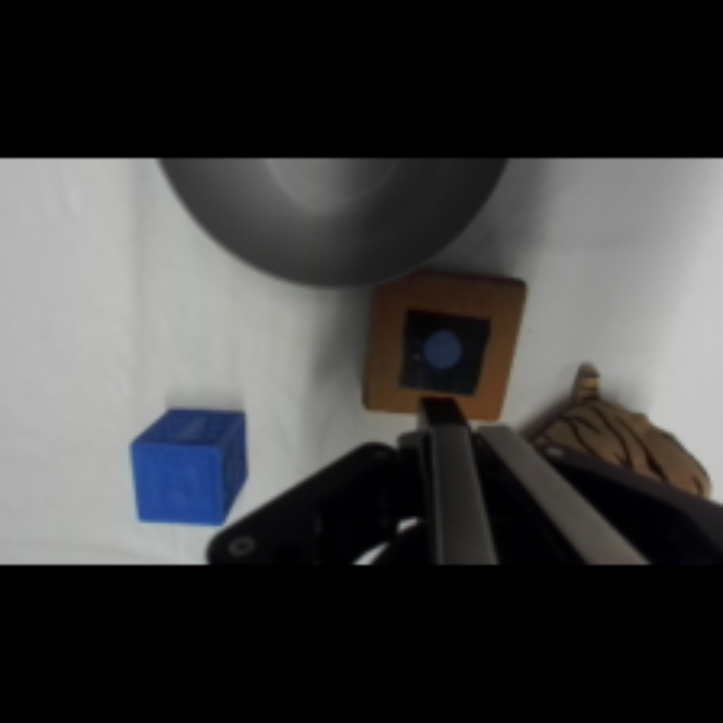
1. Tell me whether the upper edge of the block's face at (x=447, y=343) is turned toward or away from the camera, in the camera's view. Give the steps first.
Normal (right, down, forward): x=0.01, y=0.26, z=-0.96
Result: Toward.
